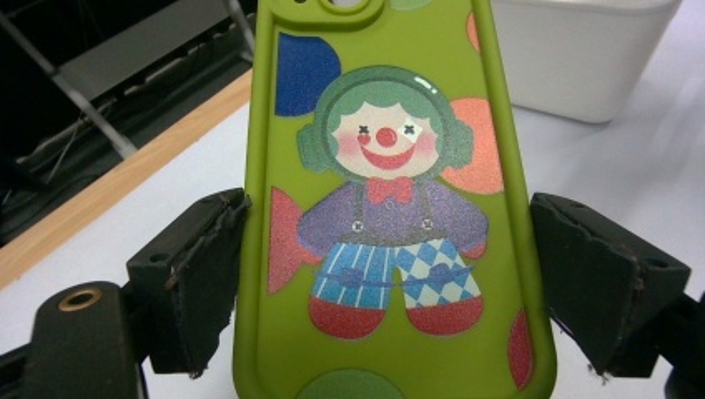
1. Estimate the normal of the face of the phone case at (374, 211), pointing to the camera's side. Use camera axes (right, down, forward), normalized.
(0.02, -0.29, -0.96)
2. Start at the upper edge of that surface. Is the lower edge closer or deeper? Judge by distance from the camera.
Closer
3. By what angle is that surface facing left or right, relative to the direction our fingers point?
Right by 2°
